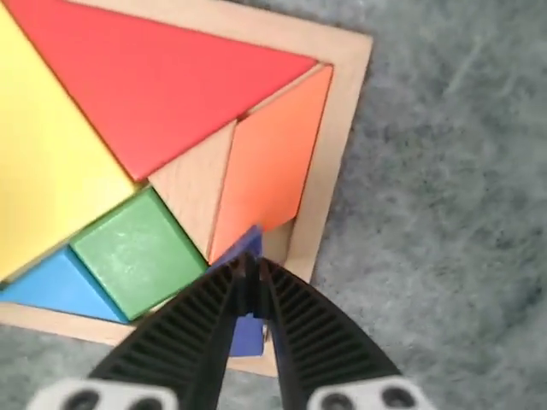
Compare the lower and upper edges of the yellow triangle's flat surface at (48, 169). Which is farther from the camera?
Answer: lower
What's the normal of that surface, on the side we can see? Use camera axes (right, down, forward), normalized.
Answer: (-0.05, 0.26, -0.97)
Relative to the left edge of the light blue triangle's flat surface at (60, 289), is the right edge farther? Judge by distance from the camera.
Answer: no
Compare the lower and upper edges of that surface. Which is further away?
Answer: lower
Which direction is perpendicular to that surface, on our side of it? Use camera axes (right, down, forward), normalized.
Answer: (-0.07, 0.26, -0.96)
